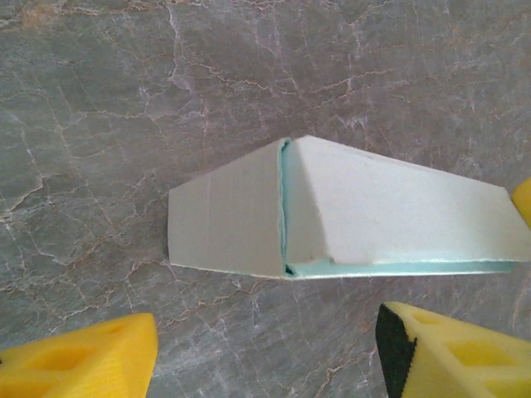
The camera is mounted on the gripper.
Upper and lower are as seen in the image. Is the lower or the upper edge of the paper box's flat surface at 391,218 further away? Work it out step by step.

Normal (right, down, forward): x=0.56, y=-0.35, z=-0.75
Result: Upper.

